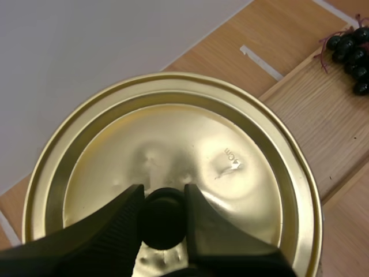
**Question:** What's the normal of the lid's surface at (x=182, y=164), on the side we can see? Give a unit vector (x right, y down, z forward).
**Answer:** (-0.09, -0.12, -0.99)

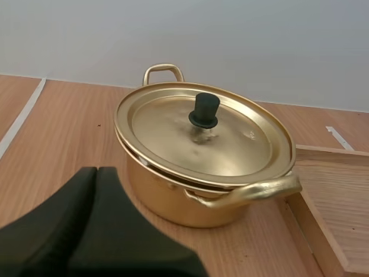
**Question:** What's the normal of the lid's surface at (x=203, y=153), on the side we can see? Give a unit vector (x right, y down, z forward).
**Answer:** (0.21, -0.81, -0.55)

